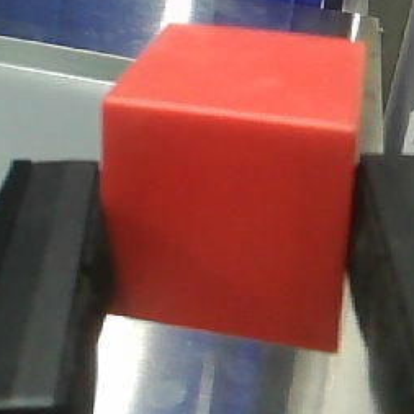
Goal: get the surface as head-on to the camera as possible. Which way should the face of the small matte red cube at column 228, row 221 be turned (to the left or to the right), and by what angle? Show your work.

Normal (right, down, forward): x=-0.14, y=0.50, z=-0.85
Result: turn it to the right by 8°

